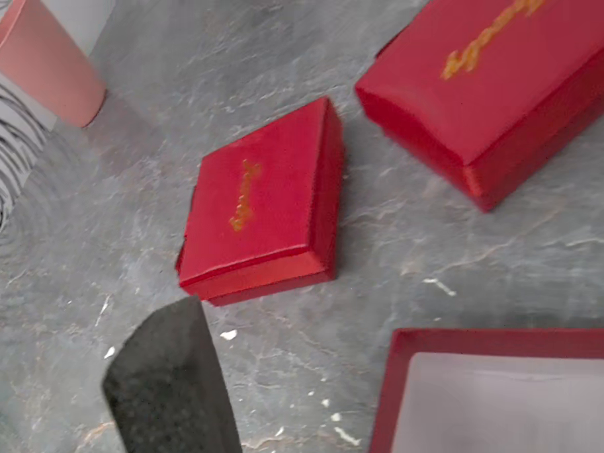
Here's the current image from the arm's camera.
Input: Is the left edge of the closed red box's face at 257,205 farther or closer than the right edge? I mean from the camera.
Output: farther
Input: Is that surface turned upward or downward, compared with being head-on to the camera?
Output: up
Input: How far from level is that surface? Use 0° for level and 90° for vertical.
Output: 1°
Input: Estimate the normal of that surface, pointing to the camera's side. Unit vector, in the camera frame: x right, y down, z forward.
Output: [-0.48, -0.55, -0.68]
